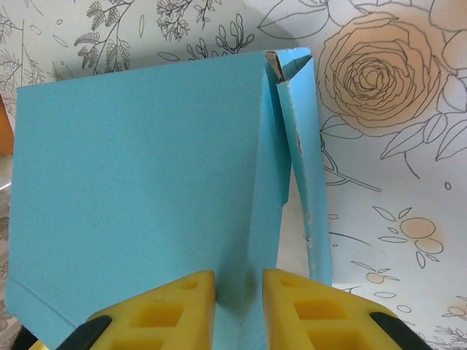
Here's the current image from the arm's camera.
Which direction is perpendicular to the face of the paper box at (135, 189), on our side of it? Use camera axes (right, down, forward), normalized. [-0.57, 0.06, -0.82]
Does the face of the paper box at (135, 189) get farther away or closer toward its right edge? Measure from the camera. closer
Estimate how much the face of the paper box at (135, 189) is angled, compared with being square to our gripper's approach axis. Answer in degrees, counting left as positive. 36
